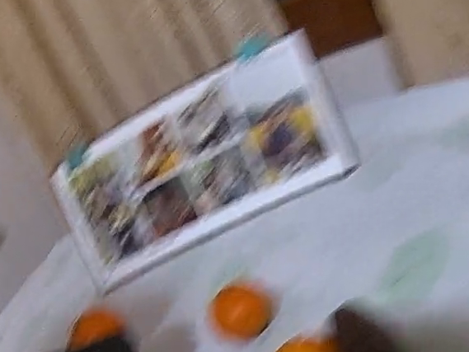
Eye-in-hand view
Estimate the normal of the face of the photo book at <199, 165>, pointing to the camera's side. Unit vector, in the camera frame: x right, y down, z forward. [-0.26, 0.10, -0.96]
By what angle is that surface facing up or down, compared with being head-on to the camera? Down by 5°.
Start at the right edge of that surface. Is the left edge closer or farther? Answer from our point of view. Farther.
